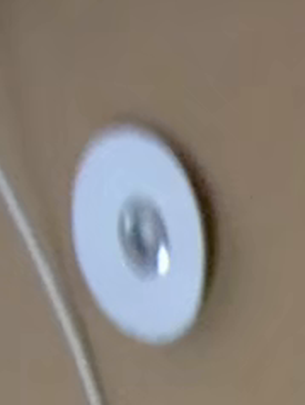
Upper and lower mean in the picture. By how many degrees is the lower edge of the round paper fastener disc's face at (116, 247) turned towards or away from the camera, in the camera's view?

0°

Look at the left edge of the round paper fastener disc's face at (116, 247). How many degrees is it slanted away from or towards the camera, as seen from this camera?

54° away

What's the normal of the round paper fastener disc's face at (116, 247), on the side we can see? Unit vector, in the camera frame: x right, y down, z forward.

x=-0.79, y=-0.03, z=-0.61

